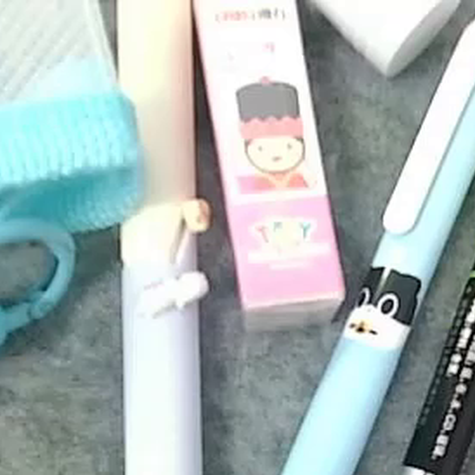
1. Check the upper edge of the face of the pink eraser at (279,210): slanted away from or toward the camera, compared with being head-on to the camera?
Away from the camera
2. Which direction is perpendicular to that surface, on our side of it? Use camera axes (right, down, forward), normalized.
(-0.03, -0.32, -0.95)
